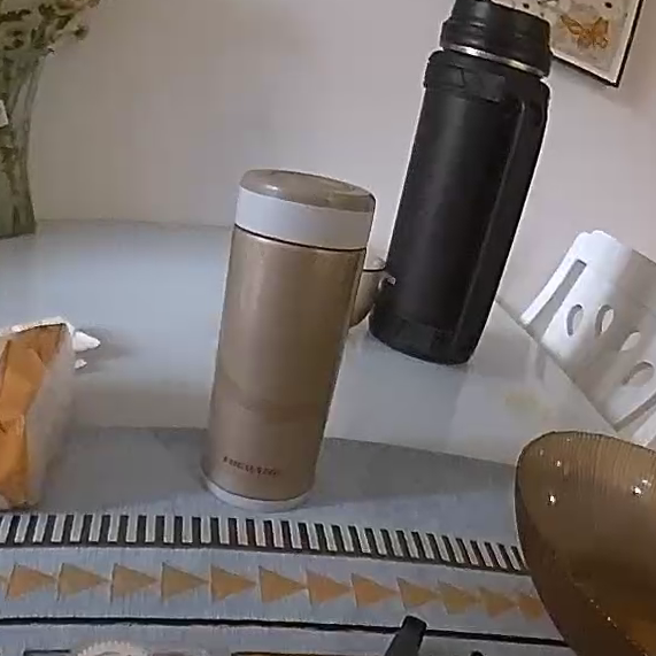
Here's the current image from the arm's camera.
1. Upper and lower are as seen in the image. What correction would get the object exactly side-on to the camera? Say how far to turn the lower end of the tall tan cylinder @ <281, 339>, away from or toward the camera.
turn it toward the camera by 23 degrees
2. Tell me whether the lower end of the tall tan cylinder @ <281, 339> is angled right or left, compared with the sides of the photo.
left
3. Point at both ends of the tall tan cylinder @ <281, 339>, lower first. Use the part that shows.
<252, 507> and <308, 174>
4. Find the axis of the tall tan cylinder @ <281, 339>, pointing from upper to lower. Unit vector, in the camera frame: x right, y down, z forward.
x=-0.19, y=0.92, z=0.34
